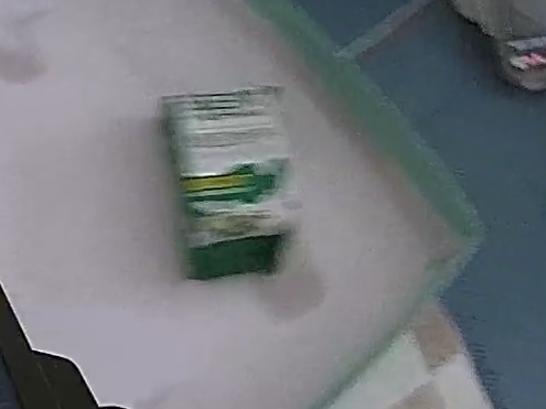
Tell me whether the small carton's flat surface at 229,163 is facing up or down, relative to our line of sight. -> Up.
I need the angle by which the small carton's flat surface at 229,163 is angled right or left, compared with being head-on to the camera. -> 14° right.
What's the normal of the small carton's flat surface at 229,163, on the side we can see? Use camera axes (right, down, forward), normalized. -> (0.27, -0.44, -0.86)
